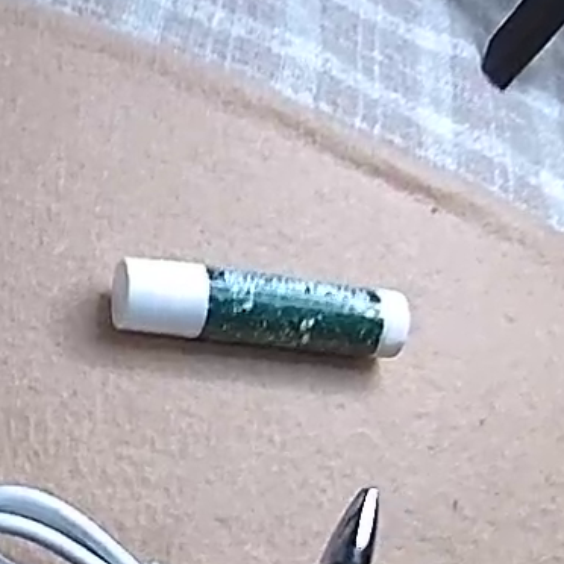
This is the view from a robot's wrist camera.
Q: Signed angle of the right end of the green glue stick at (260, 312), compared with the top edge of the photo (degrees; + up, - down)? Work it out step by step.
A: Ends: right (409, 332); left (110, 294)
Result: -7
